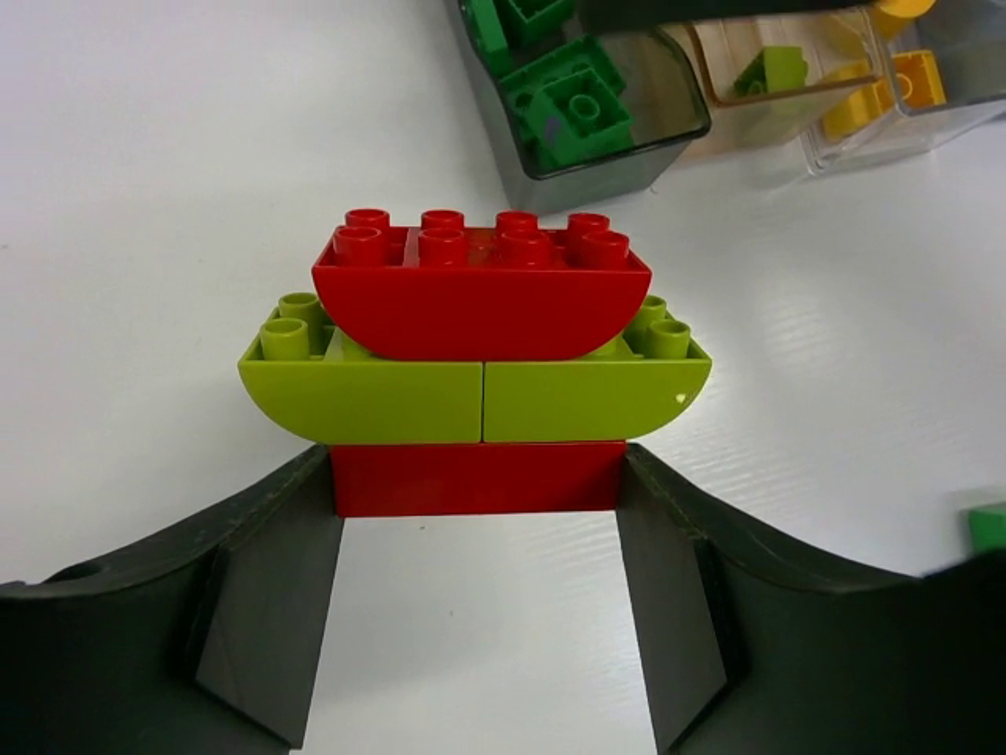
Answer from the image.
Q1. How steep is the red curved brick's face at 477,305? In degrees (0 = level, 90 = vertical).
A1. 41°

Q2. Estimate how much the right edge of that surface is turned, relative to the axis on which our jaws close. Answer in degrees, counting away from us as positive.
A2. 4

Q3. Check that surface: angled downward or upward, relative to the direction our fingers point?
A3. upward

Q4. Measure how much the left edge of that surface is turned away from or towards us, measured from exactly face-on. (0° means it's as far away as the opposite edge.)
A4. 2° towards us

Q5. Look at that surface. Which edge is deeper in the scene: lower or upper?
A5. the lower edge

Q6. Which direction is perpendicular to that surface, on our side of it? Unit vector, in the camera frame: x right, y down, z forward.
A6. [0.06, 0.57, -0.82]

